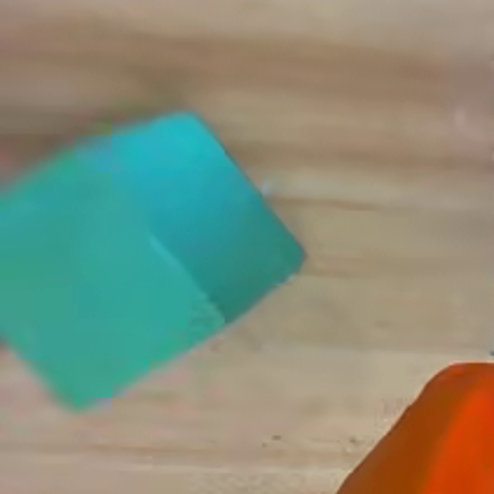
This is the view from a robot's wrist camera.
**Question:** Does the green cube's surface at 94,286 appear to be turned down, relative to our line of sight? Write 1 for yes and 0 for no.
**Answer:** 1

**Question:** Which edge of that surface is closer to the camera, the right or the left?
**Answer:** Right.

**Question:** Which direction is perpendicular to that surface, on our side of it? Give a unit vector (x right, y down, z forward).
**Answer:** (-0.42, 0.30, -0.86)

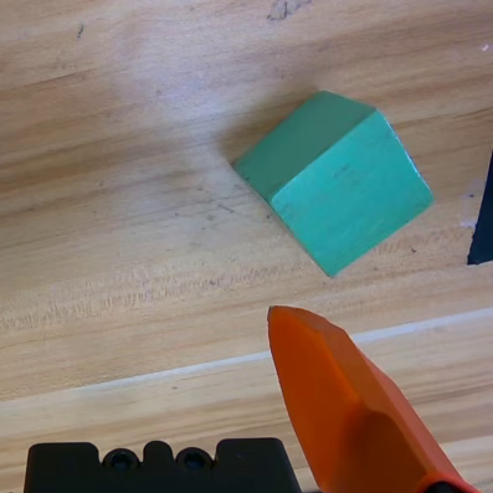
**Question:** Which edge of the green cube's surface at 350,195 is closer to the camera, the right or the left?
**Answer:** Left.

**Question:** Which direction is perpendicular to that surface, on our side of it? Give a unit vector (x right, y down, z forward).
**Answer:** (0.29, 0.42, -0.86)

